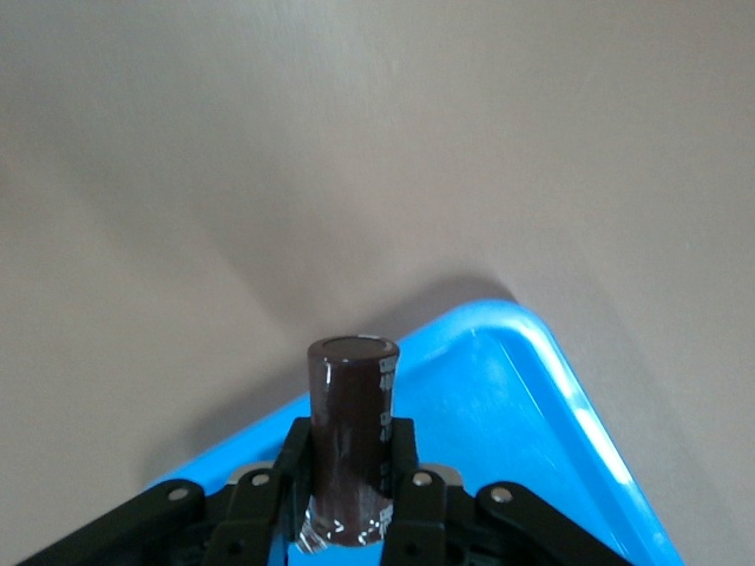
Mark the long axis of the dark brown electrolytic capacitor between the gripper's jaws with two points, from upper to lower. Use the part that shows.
(352, 336) and (351, 545)
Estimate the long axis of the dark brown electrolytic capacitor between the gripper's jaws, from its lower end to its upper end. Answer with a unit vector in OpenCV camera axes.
x=0.01, y=-1.00, z=-0.08
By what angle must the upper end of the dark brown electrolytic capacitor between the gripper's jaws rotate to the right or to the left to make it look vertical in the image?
0 degrees
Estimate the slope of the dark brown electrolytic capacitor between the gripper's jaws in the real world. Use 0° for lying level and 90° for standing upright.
4 degrees
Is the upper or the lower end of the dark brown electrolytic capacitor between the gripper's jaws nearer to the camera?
Upper
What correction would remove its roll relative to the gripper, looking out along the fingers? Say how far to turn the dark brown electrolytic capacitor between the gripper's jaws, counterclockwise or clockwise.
Turn it CCW by 2 degrees
